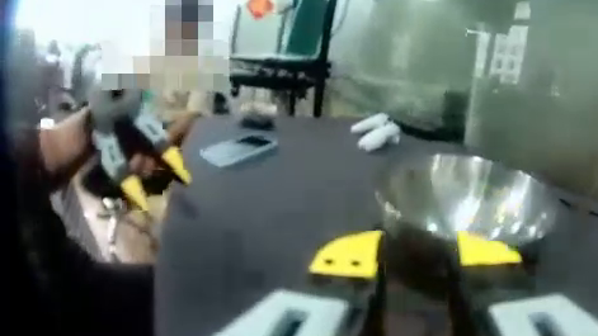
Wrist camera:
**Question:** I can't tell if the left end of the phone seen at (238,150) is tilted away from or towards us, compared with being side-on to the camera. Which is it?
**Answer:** towards us

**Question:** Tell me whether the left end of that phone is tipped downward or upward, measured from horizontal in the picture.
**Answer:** downward

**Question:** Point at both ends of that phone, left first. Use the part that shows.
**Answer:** (200,158) and (277,141)

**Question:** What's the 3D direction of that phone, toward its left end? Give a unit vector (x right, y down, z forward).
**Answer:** [-0.76, 0.26, -0.60]

